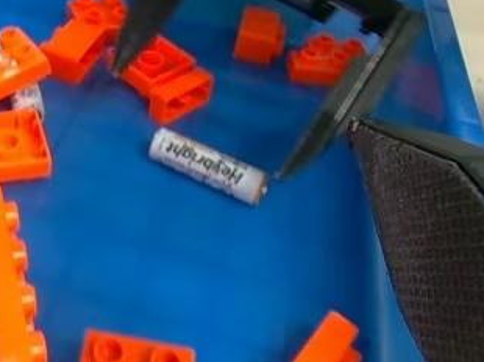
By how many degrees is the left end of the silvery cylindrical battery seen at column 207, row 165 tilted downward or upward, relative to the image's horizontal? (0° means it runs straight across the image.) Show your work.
Ends: left column 151, row 140; right column 265, row 191
Result: Up by 24 degrees.
